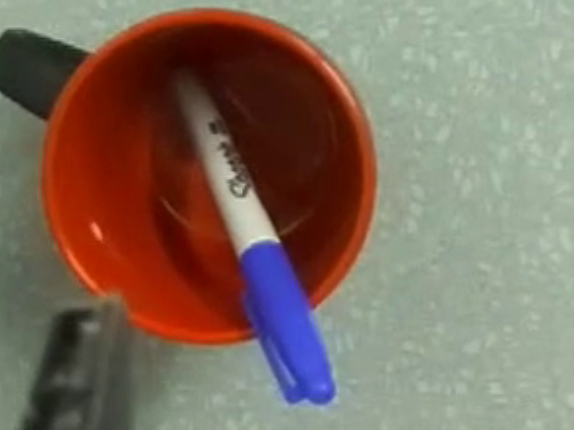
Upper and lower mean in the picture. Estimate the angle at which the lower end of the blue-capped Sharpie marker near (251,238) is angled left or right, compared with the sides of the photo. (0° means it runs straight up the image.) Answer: 21° right.
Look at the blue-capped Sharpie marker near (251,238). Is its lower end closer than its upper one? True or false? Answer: True.
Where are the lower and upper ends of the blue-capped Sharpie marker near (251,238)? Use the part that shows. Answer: (317,407) and (186,70)
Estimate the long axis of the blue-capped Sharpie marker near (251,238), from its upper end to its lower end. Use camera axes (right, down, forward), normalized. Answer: (0.28, 0.67, -0.69)
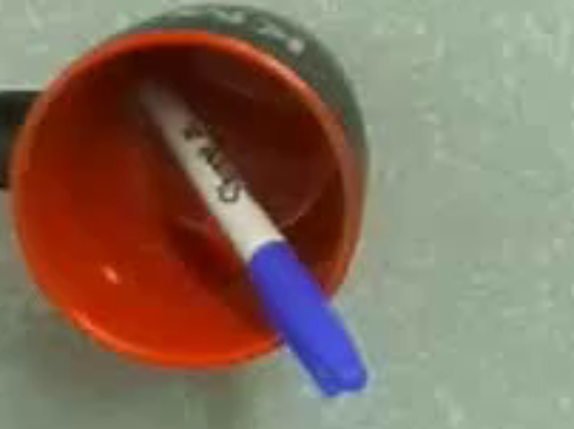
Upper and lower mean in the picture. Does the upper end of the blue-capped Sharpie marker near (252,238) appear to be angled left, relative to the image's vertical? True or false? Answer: True.
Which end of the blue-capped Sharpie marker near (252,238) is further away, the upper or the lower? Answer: The upper end.
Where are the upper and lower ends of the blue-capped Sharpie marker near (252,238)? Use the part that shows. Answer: (149,79) and (353,393)
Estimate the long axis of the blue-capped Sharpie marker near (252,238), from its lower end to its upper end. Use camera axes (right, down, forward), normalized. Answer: (-0.40, -0.60, 0.70)
